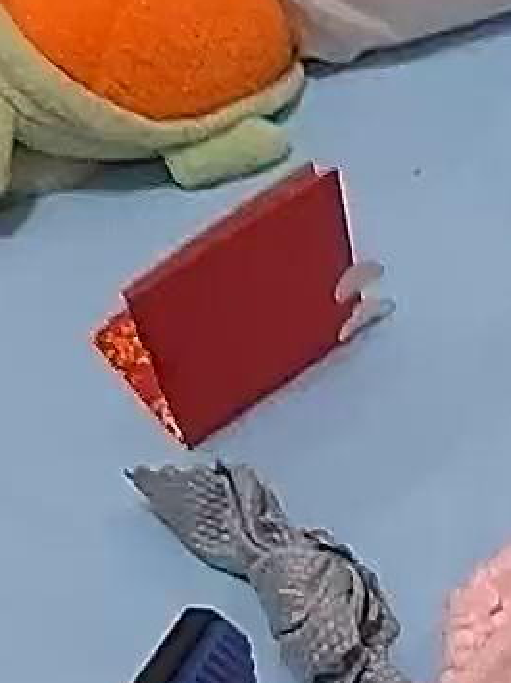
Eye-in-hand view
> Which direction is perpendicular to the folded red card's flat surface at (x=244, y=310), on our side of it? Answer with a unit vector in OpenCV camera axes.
x=0.55, y=0.52, z=-0.66
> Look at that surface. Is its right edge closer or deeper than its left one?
Deeper.
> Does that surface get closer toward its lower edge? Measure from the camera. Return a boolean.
False
